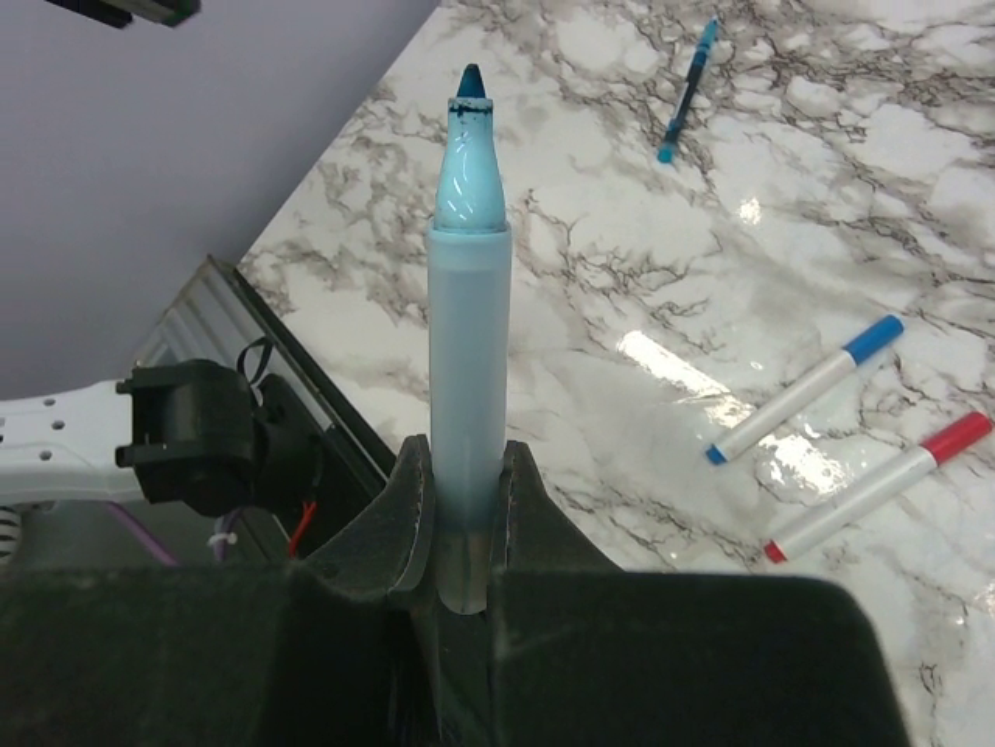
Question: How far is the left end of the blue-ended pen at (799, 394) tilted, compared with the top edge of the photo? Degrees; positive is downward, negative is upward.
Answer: 37

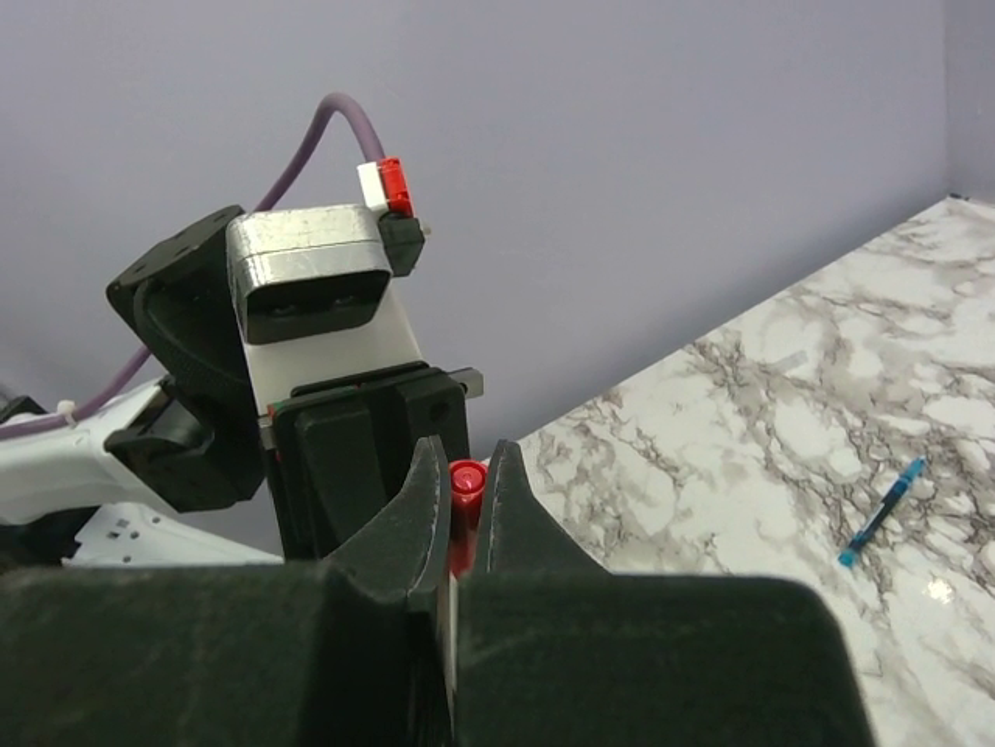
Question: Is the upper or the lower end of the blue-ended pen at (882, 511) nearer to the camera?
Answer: lower

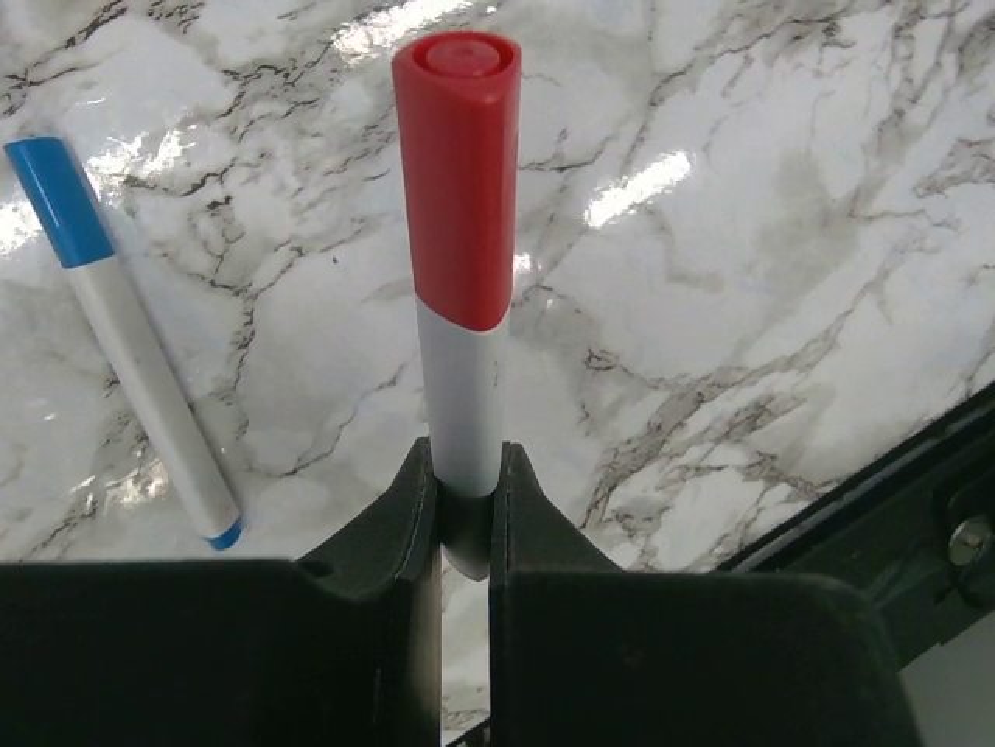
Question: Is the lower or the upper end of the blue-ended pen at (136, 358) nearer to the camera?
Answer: upper

